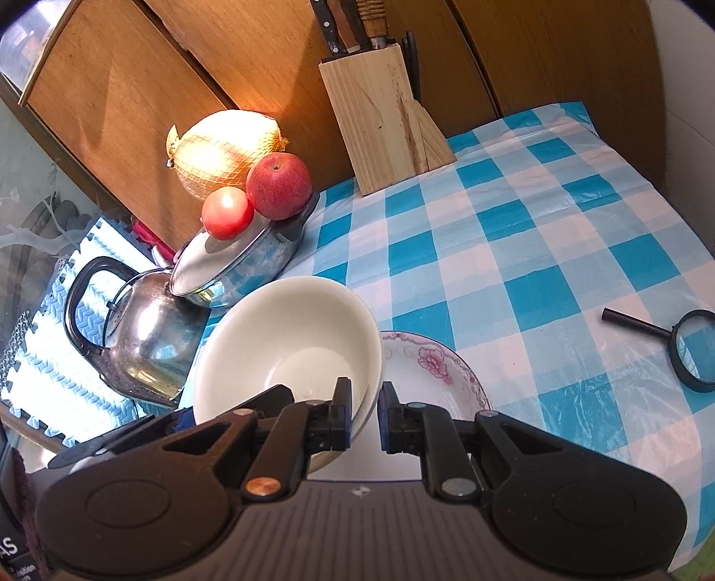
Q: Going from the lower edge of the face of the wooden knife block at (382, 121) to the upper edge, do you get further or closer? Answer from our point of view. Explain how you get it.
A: Normal (right, down, forward): x=-0.05, y=0.72, z=-0.69
Result: Closer.
